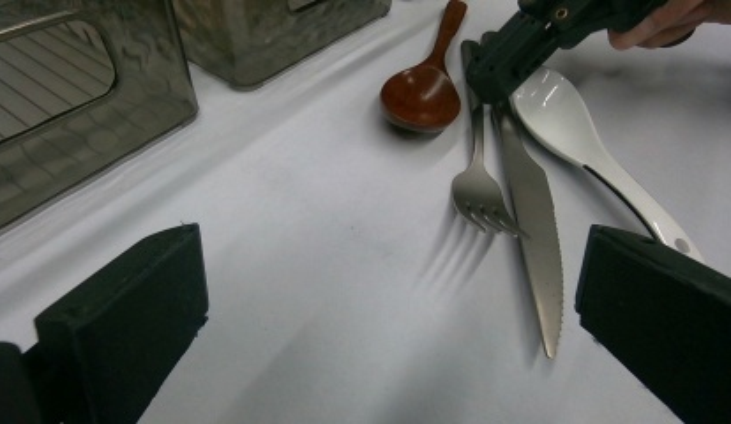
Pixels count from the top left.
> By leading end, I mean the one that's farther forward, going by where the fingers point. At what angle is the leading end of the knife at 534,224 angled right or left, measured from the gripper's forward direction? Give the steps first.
Ends: upper 504,101; lower 565,357
Axis, lower to upper (right, down, forward): (0.09, -0.77, 0.63)
Fingers: (-0.02, -0.30, 0.95)
Result: right by 7°
